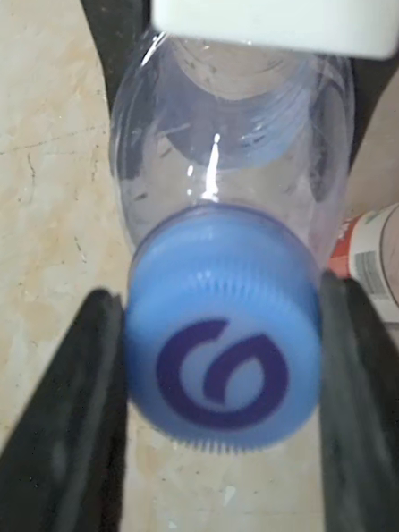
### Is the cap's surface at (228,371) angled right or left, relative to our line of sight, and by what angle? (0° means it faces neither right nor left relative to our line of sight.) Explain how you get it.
Normal (right, down, forward): (-0.01, 0.57, -0.82)
Result: right by 3°

